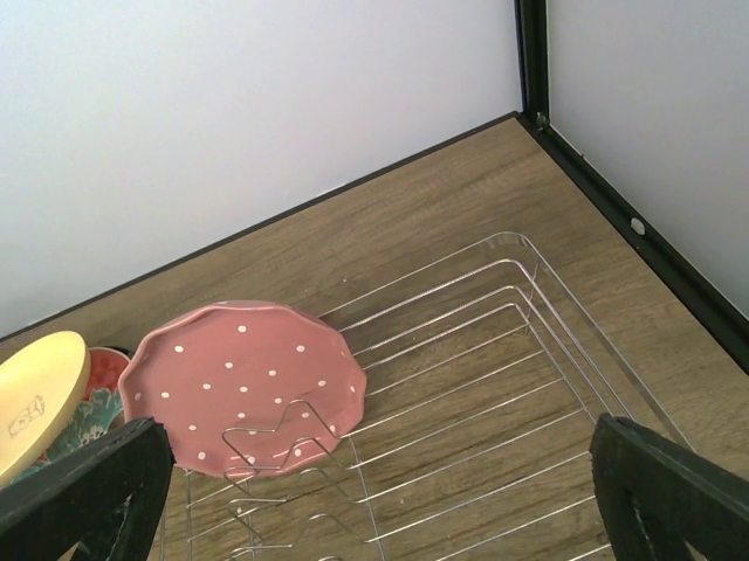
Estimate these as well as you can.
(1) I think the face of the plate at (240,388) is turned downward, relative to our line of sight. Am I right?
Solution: Yes.
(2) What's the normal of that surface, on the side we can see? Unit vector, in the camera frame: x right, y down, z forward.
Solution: x=0.17, y=0.51, z=-0.84
